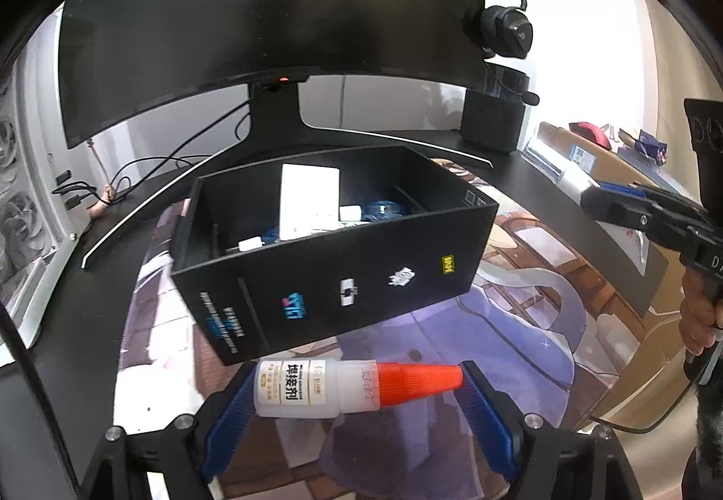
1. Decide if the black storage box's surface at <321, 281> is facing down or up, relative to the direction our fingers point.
Down.
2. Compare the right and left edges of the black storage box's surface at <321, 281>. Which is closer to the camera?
Left.
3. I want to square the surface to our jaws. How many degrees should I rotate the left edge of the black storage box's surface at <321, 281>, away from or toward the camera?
Turn it 22° away from the camera.
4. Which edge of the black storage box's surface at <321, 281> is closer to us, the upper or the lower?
Upper.
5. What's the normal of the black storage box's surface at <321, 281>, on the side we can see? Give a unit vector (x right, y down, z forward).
(0.38, 0.56, -0.74)
